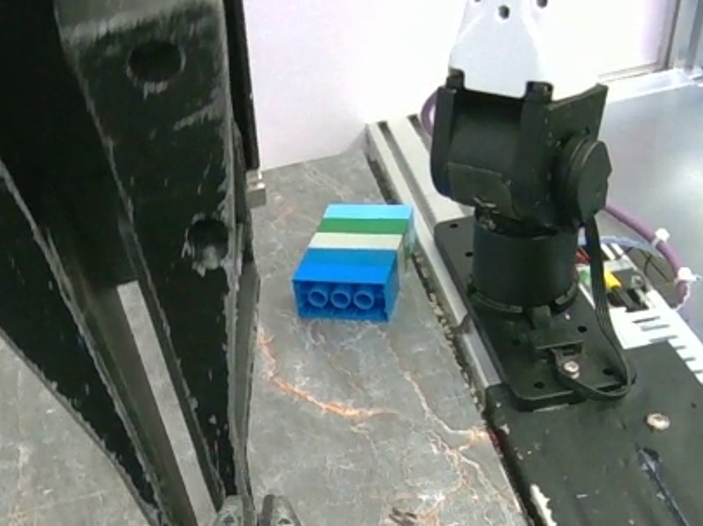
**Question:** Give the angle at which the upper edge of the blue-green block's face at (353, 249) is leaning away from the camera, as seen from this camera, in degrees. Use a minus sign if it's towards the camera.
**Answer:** 58

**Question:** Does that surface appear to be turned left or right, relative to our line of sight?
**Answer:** left

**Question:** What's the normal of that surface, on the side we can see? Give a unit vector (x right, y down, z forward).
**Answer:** x=-0.09, y=-0.83, z=-0.55

